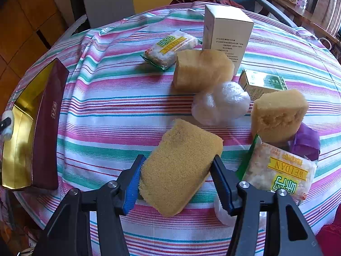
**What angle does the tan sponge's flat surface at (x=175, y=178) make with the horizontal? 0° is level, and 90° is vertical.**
2 degrees

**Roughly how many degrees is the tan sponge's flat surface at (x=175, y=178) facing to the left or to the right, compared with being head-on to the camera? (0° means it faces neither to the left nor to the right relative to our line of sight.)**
2 degrees left

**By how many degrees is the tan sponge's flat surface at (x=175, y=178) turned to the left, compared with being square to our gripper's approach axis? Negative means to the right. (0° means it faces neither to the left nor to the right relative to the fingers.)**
3

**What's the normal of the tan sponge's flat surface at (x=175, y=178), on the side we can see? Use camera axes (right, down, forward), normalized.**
[-0.08, -0.39, -0.92]

